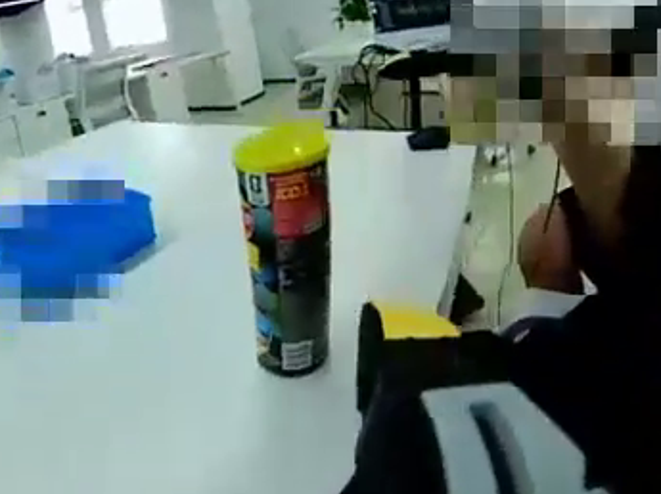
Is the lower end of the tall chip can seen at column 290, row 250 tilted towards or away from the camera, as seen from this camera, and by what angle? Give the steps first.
Ends: lower column 294, row 375; upper column 278, row 124
Axis, upper to lower (right, down, forward): (0.04, 0.85, 0.52)
Result: Away by 35°
